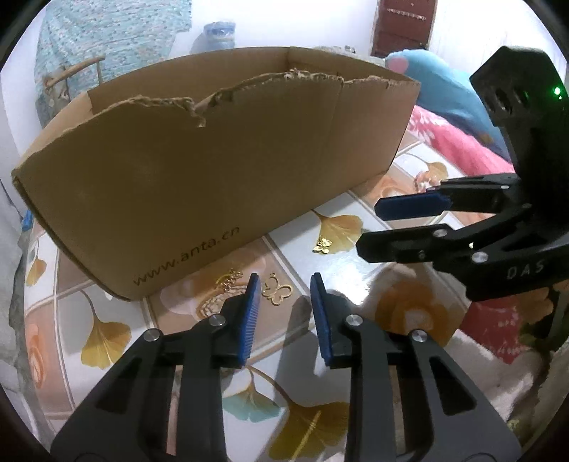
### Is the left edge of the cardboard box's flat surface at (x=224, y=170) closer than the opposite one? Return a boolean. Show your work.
Normal (right, down, forward): (0.60, 0.67, -0.44)
Result: True

